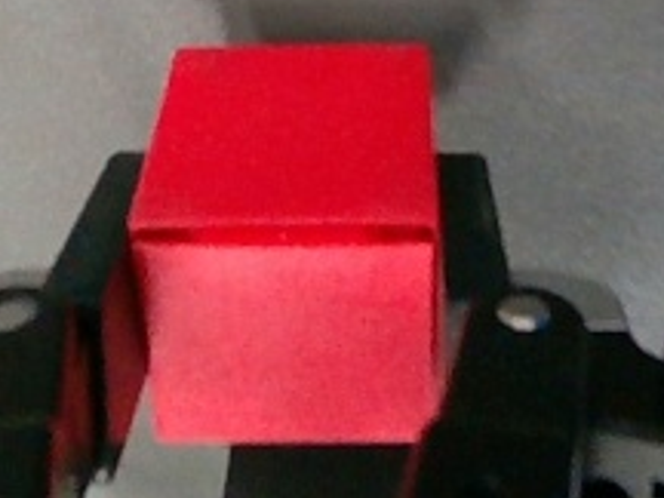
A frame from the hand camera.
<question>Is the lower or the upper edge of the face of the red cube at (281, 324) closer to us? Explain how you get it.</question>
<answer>Normal (right, down, forward): [-0.01, 0.62, -0.79]
Result: The upper edge</answer>
